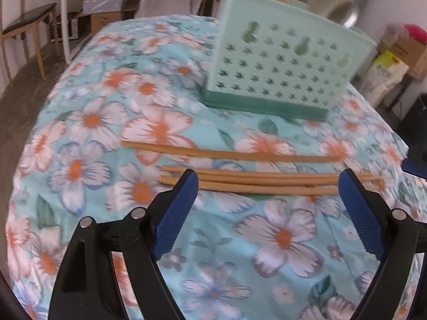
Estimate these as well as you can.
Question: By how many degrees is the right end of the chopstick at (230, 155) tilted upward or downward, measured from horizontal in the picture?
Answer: 4° down

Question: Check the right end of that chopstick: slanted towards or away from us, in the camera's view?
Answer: Away

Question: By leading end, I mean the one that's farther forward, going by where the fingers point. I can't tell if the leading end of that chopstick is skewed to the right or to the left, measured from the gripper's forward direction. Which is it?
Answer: Right

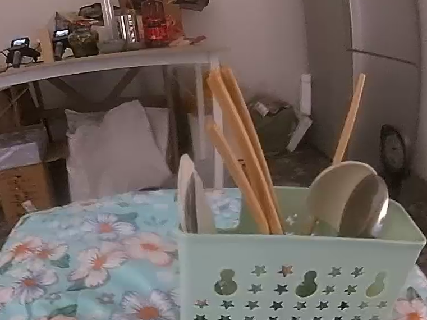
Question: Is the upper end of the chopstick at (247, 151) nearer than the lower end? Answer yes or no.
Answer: Yes

